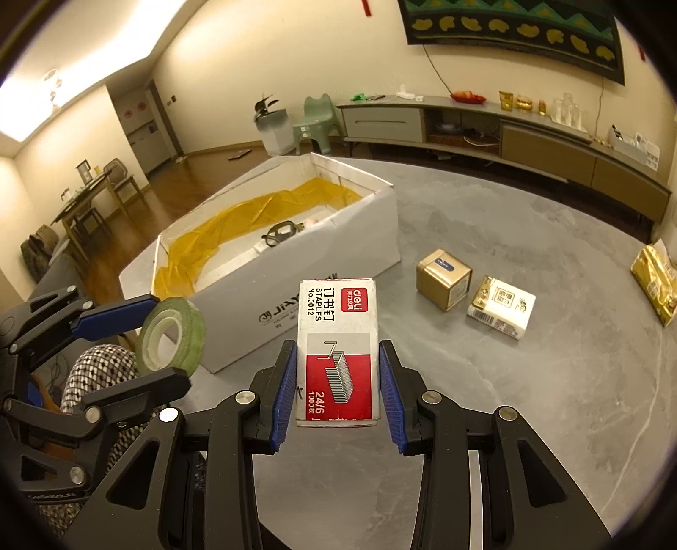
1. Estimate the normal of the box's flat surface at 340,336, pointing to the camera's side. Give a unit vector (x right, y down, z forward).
x=-0.06, y=-0.44, z=-0.90
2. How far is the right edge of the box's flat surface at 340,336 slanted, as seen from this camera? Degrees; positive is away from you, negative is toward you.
-3
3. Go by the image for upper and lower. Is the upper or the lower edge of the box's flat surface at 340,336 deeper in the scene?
Upper
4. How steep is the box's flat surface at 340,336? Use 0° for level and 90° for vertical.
21°
